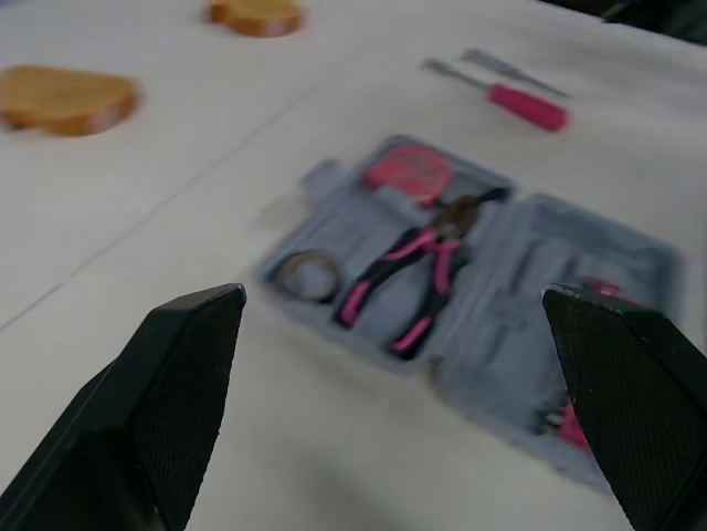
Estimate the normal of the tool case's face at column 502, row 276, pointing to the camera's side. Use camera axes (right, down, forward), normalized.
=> x=0.08, y=-0.61, z=-0.79
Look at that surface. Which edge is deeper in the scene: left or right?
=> The right edge.
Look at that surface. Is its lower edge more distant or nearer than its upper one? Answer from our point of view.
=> Nearer.
